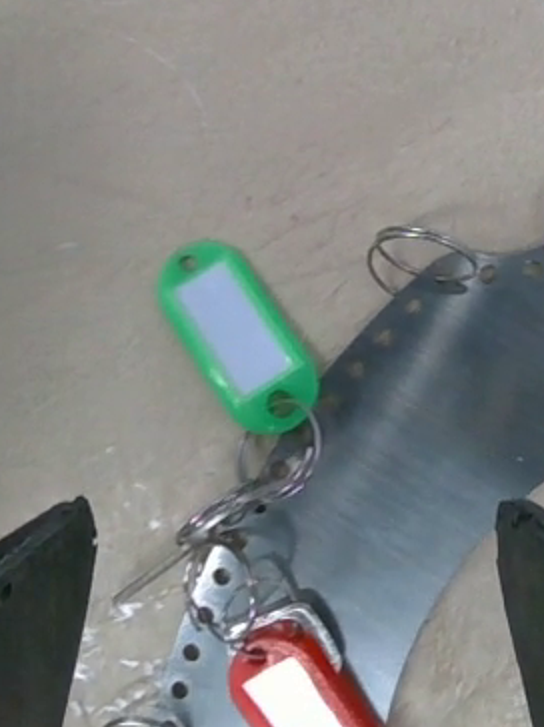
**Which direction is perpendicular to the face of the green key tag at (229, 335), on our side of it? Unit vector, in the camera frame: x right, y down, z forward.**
[-0.16, -0.06, -0.99]

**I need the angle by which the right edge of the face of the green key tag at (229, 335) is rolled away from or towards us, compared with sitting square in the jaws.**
towards us by 7°

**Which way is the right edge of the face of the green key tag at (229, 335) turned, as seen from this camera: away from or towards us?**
towards us

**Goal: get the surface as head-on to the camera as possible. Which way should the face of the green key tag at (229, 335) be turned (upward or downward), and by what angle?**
turn it downward by 5°

